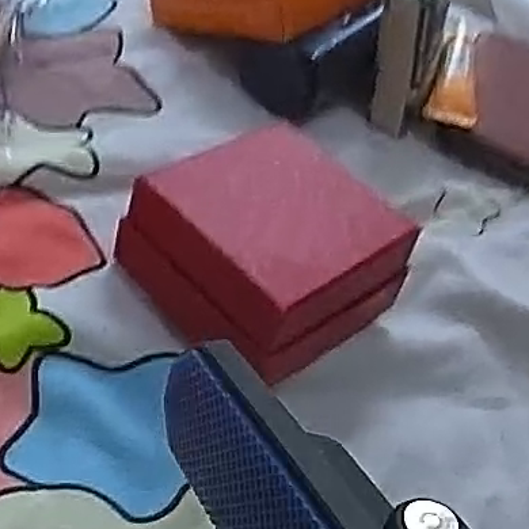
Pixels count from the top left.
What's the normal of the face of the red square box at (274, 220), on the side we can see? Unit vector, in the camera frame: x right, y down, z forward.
[0.26, -0.72, -0.65]
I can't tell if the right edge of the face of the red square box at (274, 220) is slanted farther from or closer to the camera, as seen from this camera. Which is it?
farther
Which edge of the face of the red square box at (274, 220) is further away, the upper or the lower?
upper
